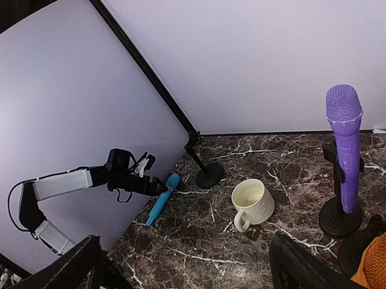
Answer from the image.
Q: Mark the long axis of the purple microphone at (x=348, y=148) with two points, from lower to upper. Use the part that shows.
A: (x=349, y=212) and (x=339, y=84)
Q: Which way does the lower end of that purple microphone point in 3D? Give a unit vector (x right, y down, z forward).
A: [0.51, 0.73, 0.45]
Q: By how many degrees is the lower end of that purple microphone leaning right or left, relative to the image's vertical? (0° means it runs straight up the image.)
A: 4° right
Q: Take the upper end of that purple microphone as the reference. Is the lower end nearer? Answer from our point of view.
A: No
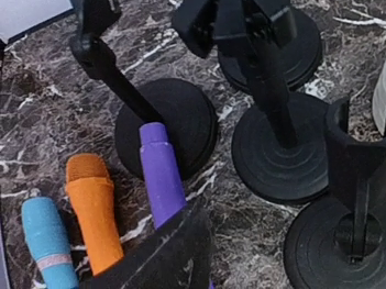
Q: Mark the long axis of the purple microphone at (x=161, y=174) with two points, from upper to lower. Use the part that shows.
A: (x=150, y=122) and (x=173, y=225)
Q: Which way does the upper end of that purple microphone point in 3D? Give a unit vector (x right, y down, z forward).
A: [-0.21, -0.92, 0.33]
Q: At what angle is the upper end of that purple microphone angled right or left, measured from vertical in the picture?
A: 13° left
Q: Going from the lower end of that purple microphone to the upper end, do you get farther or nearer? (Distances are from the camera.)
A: Farther
